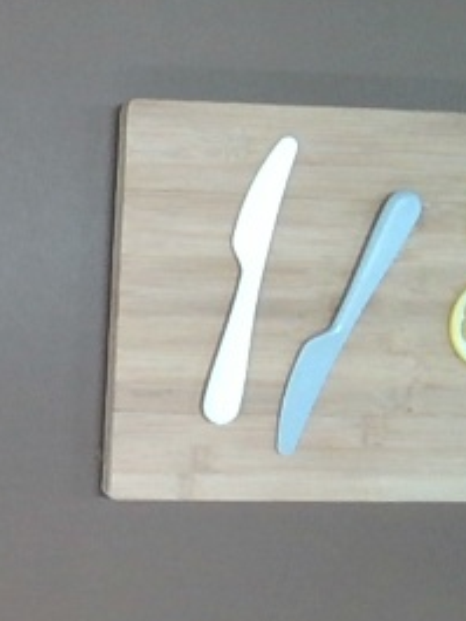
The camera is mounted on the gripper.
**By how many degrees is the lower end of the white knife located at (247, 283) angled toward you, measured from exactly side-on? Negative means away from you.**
5

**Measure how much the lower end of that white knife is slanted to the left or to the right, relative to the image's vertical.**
11° to the left

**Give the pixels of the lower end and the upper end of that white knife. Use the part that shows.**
(219, 424) and (275, 135)

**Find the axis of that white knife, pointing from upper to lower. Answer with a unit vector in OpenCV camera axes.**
[-0.17, 0.98, -0.05]

